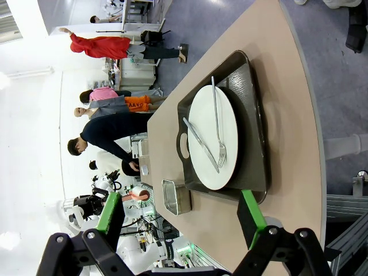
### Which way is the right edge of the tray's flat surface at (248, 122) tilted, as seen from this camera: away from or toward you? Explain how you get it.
Normal (right, down, forward): (-0.90, 0.06, -0.43)
Result: Toward

